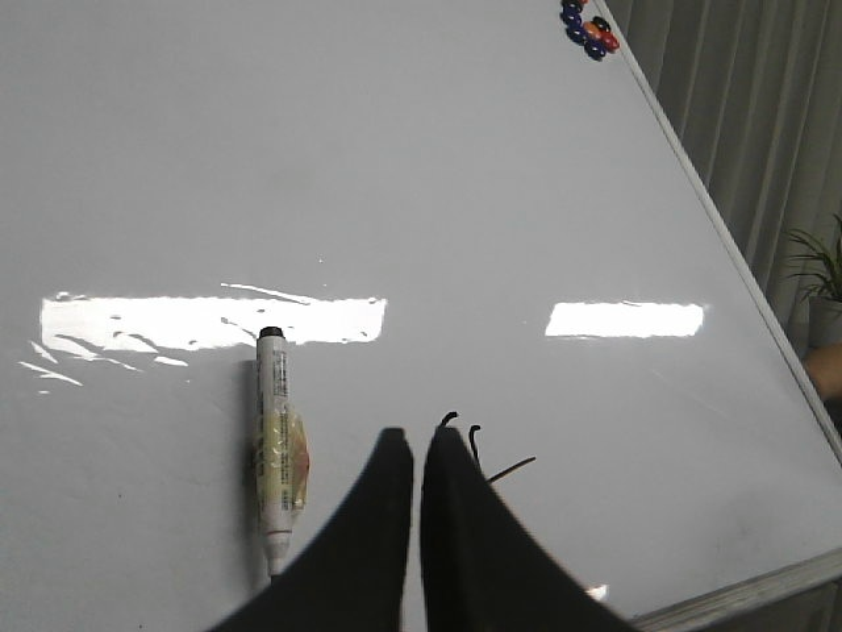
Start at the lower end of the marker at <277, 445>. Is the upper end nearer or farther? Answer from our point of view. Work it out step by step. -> Ends: upper <271, 326>; lower <284, 574>
Axis, lower to upper (right, down, forward): [-0.15, -0.91, 0.38]
Result: Farther
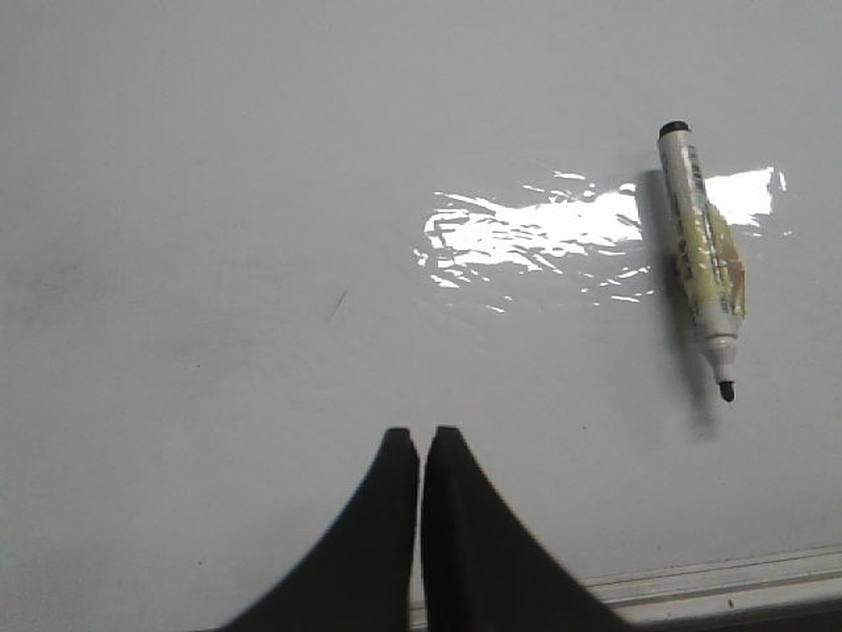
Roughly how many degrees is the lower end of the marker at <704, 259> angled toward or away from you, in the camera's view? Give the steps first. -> Ends: lower <735, 400>; upper <674, 121>
Axis, upper to lower (right, down, forward): [0.06, 0.95, -0.29]
Result: 19° toward
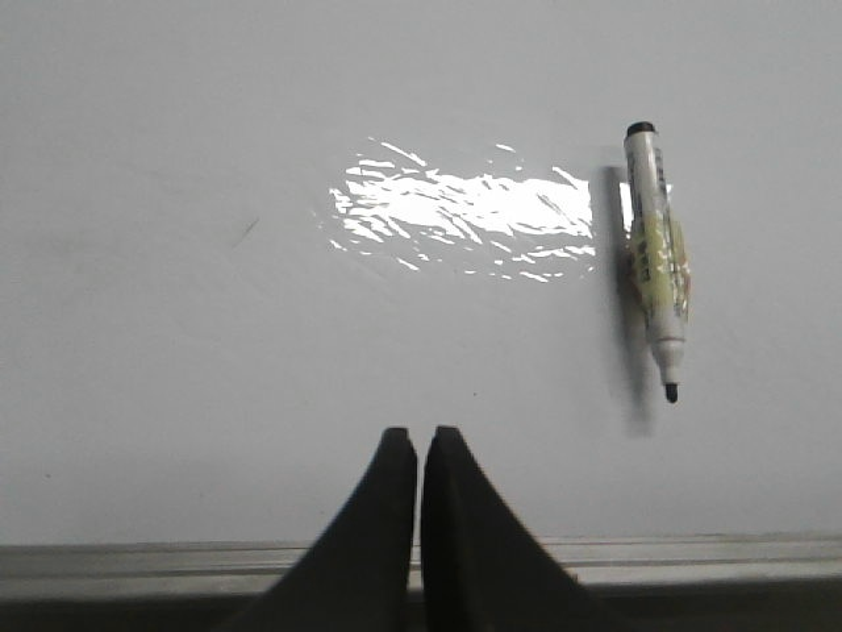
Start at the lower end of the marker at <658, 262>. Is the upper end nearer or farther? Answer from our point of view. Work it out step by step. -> Ends: upper <642, 122>; lower <675, 402>
Axis, lower to upper (right, down, forward): [-0.03, -0.98, 0.19]
Result: Farther
